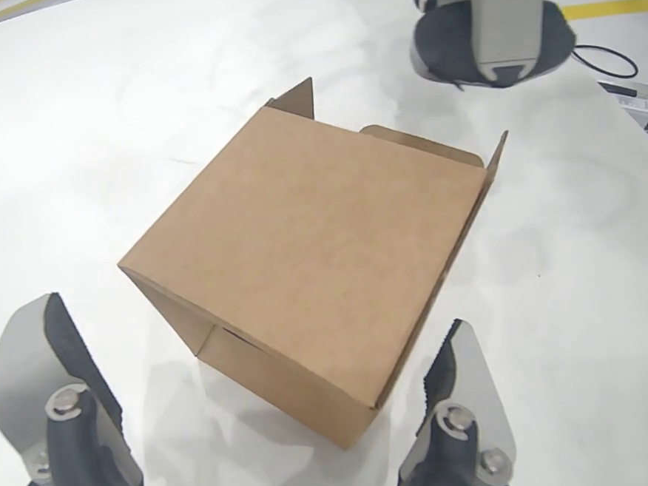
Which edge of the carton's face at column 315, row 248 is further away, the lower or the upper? the upper edge
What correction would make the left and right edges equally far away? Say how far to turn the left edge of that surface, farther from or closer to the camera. turn it closer to the camera by 2 degrees
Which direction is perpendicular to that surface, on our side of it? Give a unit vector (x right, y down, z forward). (0.00, -0.60, -0.80)
